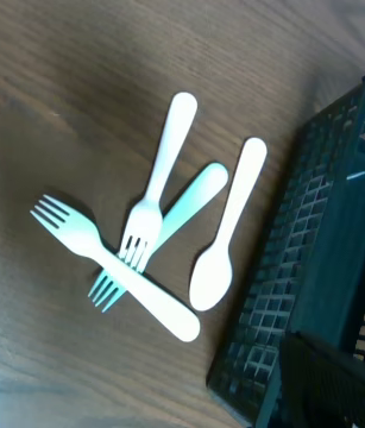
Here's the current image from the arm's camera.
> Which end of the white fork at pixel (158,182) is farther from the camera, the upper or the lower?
Upper
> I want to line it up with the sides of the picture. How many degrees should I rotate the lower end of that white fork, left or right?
Turn it right by 18 deg
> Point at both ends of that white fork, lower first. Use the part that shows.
(129,266) and (187,93)
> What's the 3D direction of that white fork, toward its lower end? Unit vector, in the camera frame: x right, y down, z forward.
(-0.26, 0.89, -0.38)
